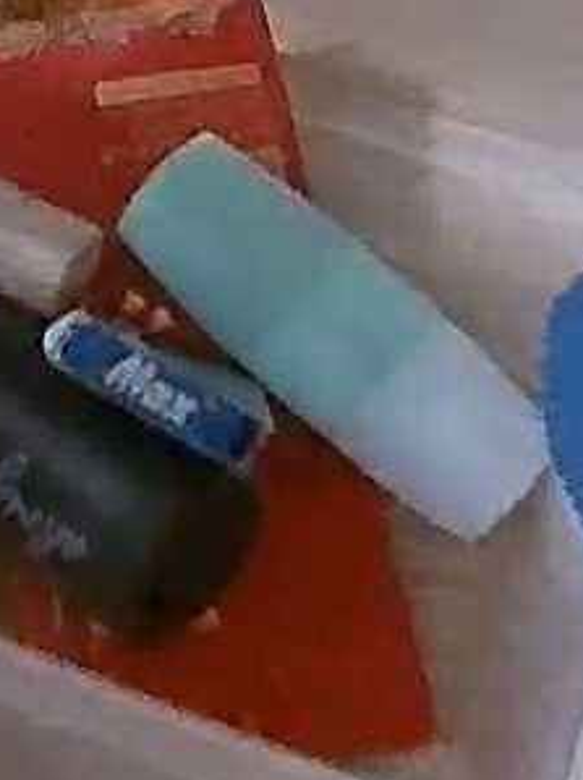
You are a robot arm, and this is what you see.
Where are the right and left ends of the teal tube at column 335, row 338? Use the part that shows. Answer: column 521, row 502 and column 148, row 171
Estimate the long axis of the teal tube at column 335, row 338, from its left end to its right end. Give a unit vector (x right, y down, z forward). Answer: [0.74, 0.67, 0.04]
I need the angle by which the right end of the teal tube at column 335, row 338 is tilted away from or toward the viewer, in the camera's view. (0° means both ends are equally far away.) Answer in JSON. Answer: {"direction": "away", "degrees": 2}
